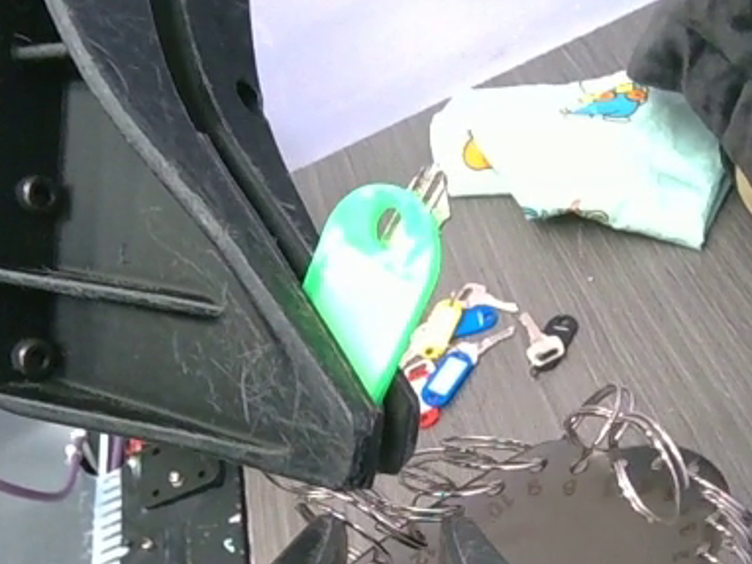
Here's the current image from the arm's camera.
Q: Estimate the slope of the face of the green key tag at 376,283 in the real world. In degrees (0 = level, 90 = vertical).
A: 38 degrees
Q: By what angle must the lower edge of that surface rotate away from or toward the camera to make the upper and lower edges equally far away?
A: turn it 5 degrees away from the camera
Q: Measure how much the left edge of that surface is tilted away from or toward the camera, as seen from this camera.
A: 35 degrees away from the camera
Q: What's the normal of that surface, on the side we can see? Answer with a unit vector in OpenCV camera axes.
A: x=-0.58, y=-0.07, z=-0.81
